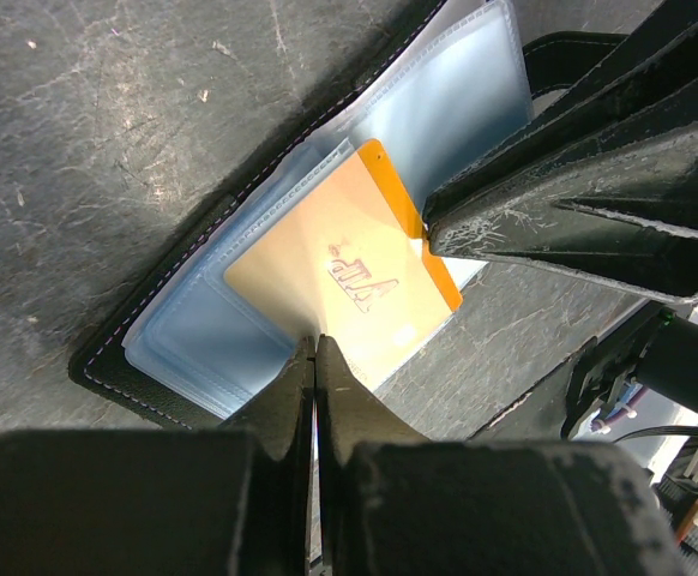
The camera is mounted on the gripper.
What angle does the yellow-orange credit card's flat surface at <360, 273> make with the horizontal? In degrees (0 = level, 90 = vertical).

7°

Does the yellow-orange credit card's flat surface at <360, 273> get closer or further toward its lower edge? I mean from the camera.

further

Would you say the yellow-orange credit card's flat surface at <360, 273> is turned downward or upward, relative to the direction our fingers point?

up

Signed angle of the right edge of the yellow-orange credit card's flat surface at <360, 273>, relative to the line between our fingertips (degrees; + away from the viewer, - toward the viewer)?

29

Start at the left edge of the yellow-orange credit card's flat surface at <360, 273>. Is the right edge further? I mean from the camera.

yes

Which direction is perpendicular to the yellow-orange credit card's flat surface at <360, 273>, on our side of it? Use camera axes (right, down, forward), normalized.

[0.52, 0.45, -0.73]

